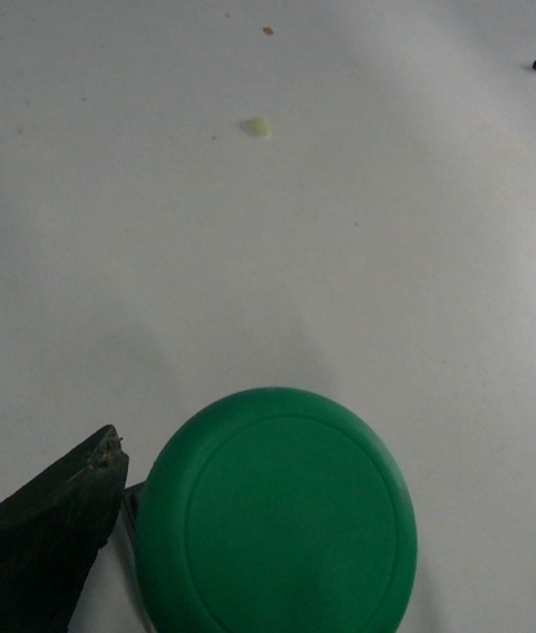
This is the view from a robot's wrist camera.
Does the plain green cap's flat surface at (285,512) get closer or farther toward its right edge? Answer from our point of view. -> Farther
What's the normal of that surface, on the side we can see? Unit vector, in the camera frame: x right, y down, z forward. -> (0.21, -0.32, -0.92)
